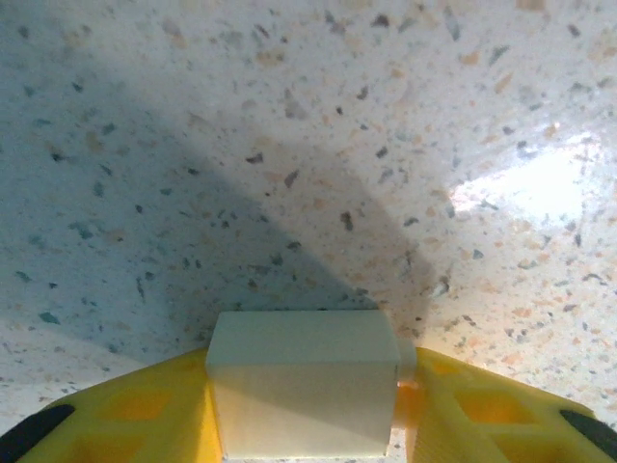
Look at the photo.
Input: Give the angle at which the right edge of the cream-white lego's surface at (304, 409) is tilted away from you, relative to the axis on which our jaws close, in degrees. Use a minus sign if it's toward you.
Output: 2
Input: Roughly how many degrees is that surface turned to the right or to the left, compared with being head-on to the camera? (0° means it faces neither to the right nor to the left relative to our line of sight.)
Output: Right by 1 degree.
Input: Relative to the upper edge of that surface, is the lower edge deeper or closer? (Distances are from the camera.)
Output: Deeper.
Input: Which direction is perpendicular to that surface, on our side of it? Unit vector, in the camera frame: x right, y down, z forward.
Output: x=0.02, y=0.39, z=-0.92
